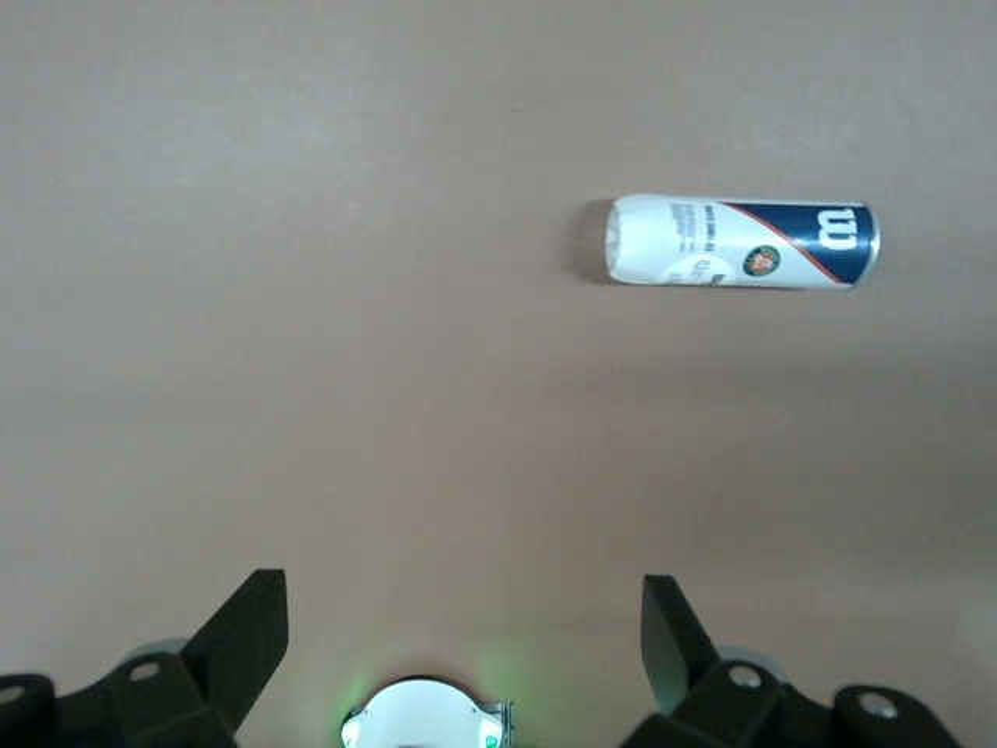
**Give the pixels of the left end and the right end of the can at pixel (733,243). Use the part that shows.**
(606,240) and (878,247)

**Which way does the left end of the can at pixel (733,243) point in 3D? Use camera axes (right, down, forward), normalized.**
x=-1.00, y=-0.02, z=0.01

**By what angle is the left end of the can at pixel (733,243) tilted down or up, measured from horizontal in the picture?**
up by 1 deg

